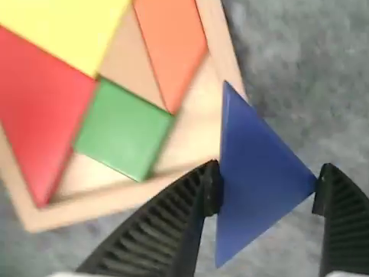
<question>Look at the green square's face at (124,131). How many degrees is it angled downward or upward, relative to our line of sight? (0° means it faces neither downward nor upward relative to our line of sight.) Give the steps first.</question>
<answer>Normal (right, down, forward): [-0.25, 0.23, -0.94]
Result: down by 13°</answer>
